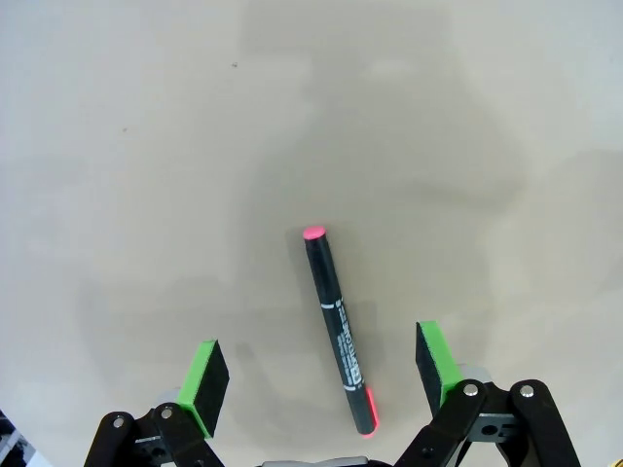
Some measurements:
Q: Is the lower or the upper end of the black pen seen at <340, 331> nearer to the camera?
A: The upper end
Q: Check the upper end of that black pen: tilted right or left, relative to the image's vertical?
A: Left
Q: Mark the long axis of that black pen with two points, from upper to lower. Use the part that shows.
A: <310, 227> and <369, 436>
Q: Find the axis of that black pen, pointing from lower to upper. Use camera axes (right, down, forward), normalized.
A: x=-0.26, y=-0.90, z=-0.34
